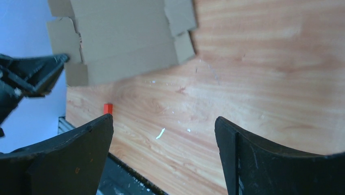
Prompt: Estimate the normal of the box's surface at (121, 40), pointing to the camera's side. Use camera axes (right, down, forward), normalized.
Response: x=-0.05, y=0.04, z=-1.00

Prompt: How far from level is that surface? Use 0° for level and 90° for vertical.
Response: 39 degrees.

